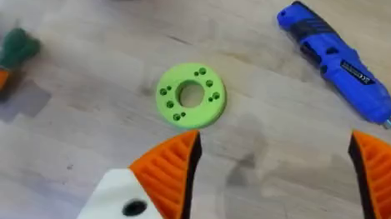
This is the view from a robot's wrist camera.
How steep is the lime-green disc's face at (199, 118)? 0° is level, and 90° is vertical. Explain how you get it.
Normal (right, down, forward): [-0.20, -0.16, -0.97]
Up: [-0.18, -0.16, -0.97]
Result: 1 degree
